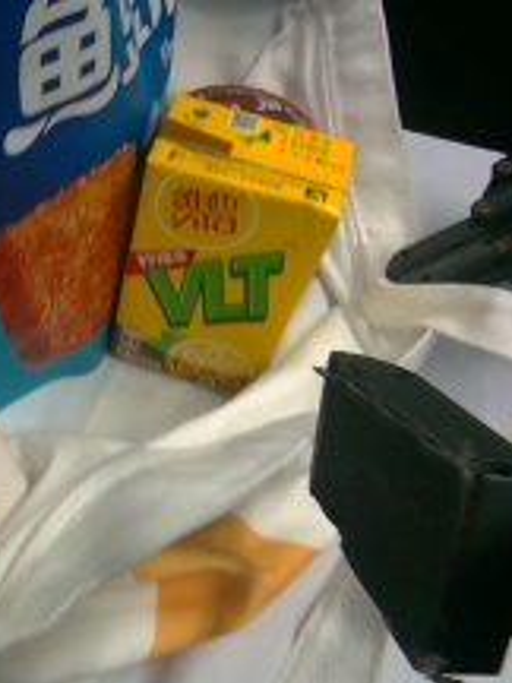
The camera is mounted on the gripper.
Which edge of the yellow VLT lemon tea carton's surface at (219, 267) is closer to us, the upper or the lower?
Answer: Upper.
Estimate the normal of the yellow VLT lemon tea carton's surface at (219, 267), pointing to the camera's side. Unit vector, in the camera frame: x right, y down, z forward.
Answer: (-0.17, 0.72, -0.68)
